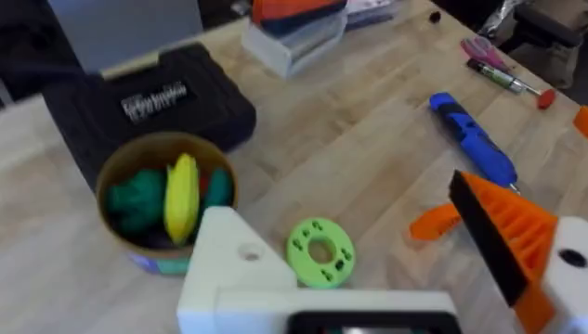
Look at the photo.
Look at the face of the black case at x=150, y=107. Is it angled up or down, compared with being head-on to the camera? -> up
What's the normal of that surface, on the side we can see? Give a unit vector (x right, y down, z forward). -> x=0.22, y=-0.54, z=-0.81
